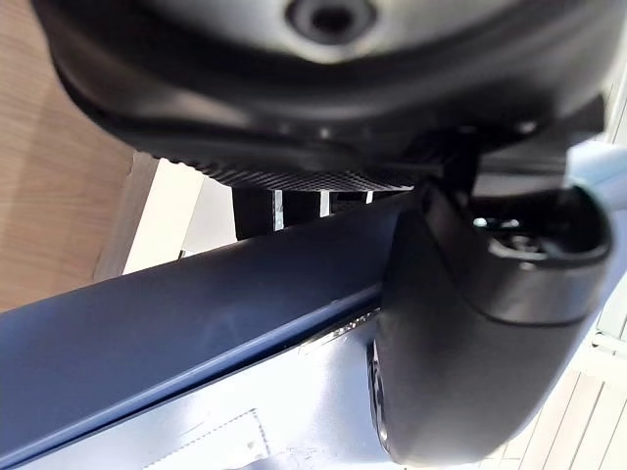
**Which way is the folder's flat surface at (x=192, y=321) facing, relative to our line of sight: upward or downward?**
up

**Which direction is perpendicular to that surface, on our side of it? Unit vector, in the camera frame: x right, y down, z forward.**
[-0.03, -0.59, -0.80]

